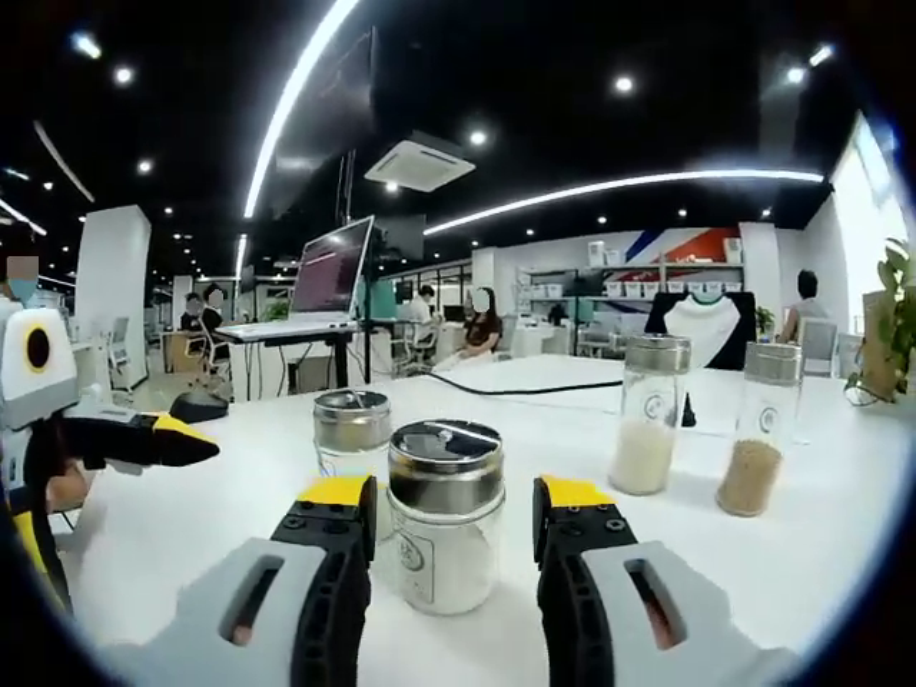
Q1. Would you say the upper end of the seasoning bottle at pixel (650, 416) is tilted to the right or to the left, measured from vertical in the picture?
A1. To the right

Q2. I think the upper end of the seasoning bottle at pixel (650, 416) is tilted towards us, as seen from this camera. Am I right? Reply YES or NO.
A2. YES

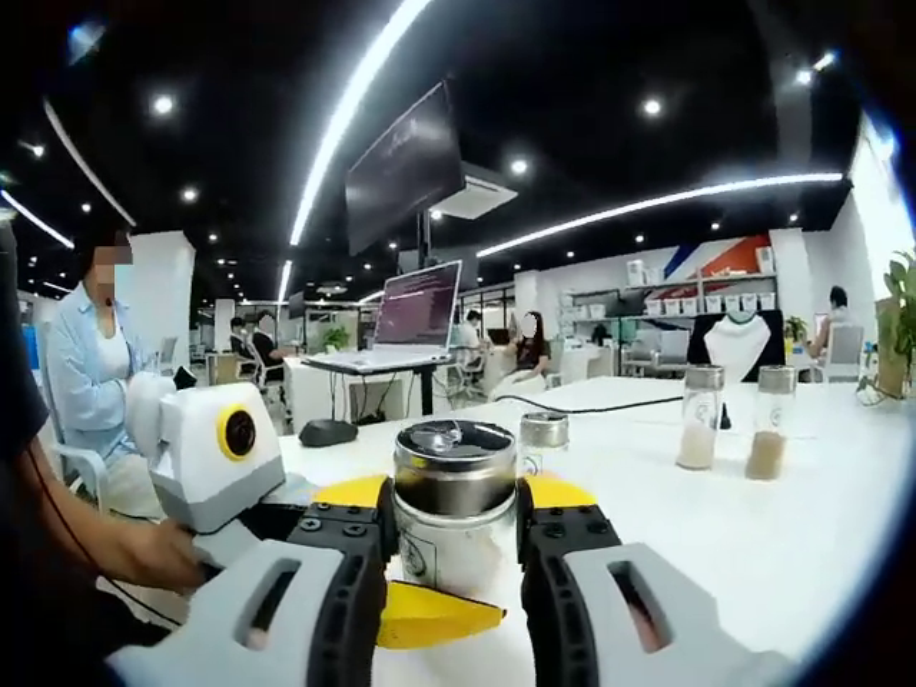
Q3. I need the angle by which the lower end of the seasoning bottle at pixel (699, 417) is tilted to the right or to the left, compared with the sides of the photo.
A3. To the left by 5 degrees

